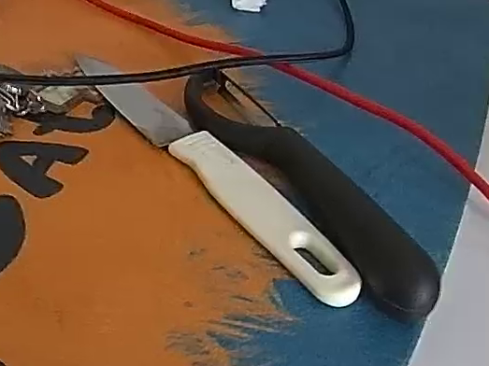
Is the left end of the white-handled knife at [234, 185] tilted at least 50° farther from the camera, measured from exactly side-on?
no
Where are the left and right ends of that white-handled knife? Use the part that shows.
[104, 77] and [354, 301]
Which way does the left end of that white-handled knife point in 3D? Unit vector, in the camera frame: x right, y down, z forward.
x=-0.62, y=-0.49, z=0.61
